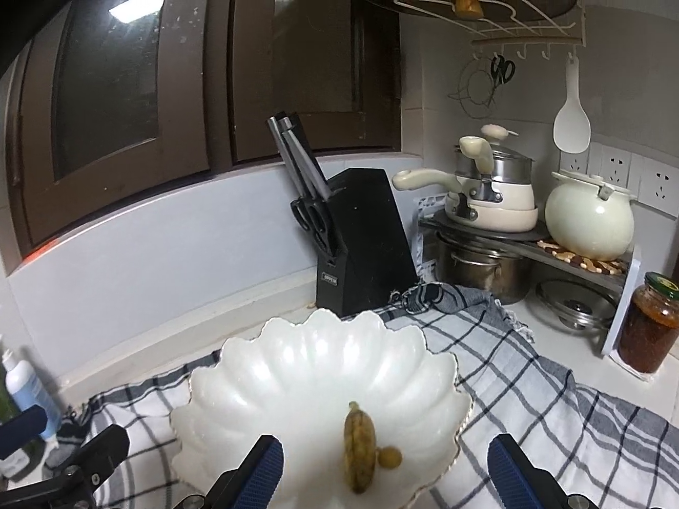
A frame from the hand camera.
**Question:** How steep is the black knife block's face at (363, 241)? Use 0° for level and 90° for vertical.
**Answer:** 89°

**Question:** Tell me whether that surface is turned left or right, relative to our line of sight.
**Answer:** right

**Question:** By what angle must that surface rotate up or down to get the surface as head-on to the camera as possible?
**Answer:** turn it 14° up

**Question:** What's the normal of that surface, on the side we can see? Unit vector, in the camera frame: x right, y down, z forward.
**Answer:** x=0.52, y=0.23, z=-0.82

